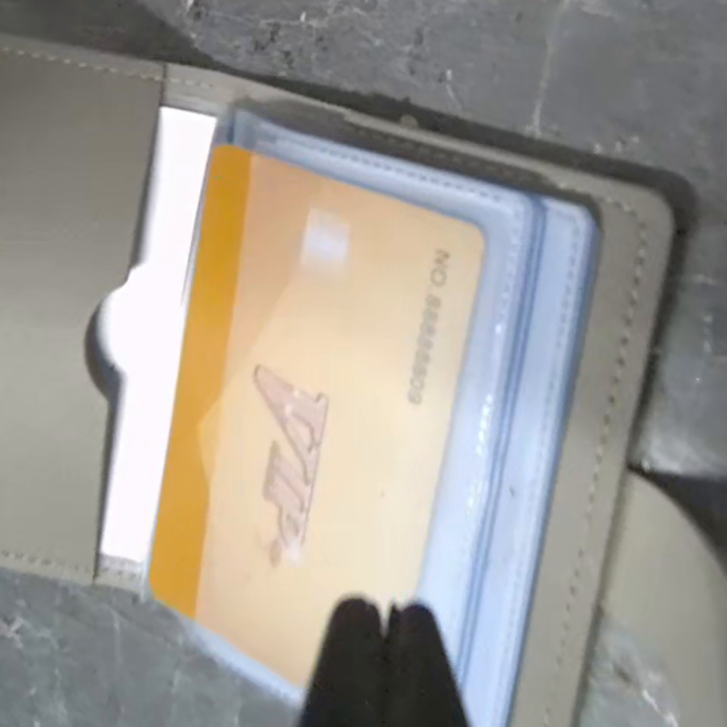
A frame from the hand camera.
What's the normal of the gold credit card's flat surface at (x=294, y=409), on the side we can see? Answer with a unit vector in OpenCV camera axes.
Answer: [-0.46, 0.26, -0.85]
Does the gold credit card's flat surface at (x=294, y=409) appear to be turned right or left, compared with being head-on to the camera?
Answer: Left.
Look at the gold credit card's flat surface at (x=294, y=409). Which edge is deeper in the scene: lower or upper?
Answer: The lower edge.
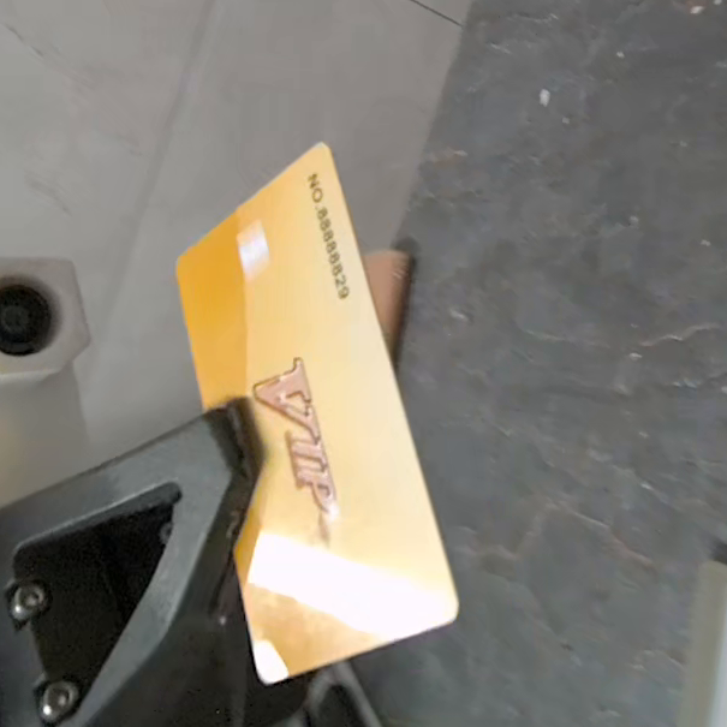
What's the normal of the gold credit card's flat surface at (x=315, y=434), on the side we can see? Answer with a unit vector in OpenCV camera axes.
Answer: [-0.71, 0.01, -0.70]
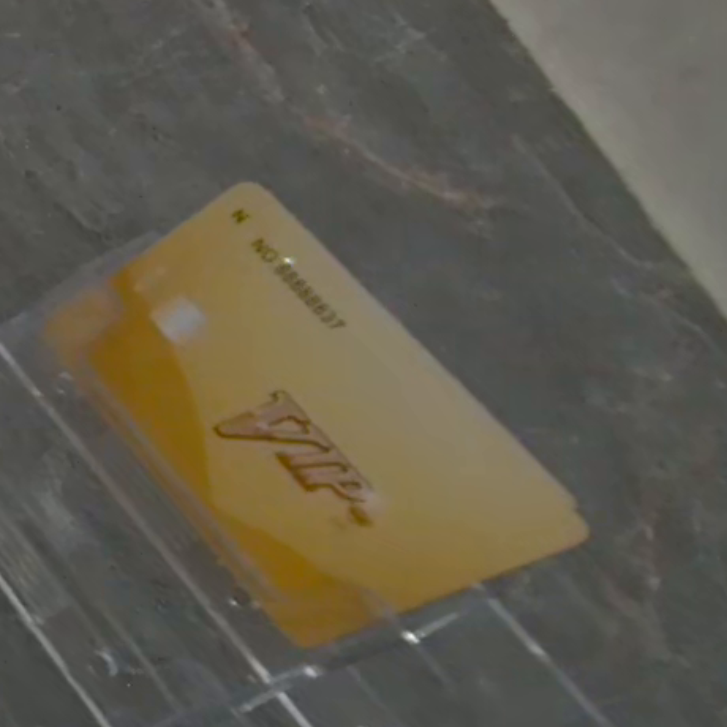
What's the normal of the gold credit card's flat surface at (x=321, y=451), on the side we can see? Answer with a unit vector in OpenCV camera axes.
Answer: [0.01, -0.08, -1.00]
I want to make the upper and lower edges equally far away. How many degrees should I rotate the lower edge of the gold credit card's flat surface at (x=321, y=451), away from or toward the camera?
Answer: Turn it 2° away from the camera.
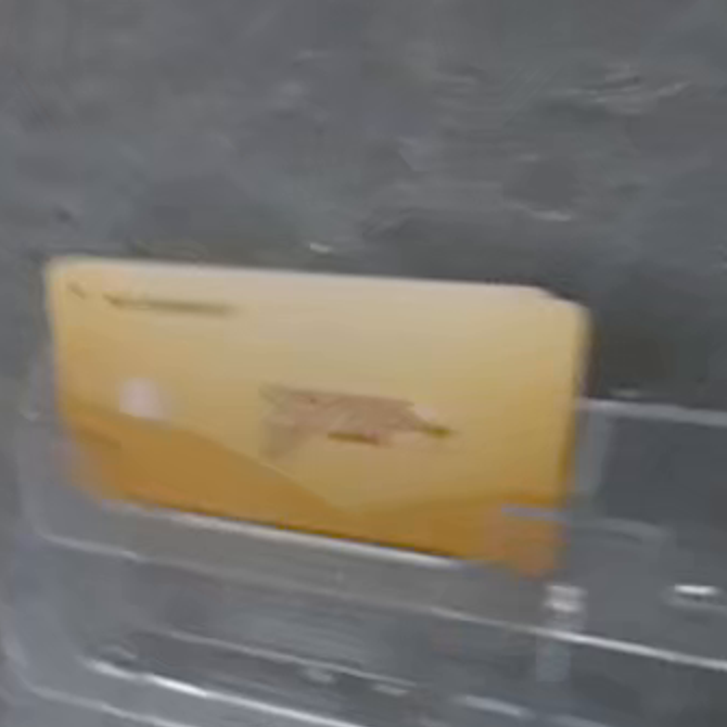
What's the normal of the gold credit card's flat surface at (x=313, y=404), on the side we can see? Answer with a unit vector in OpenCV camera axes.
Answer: [-0.22, 0.23, -0.95]
